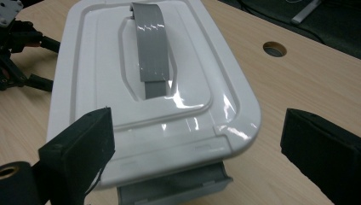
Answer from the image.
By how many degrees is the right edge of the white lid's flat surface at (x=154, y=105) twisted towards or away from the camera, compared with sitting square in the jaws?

0 degrees

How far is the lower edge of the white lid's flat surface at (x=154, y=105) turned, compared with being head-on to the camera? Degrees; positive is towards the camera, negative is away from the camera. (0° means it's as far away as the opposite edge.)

33

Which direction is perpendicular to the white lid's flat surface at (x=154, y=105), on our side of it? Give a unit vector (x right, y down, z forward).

x=0.00, y=-0.56, z=-0.83

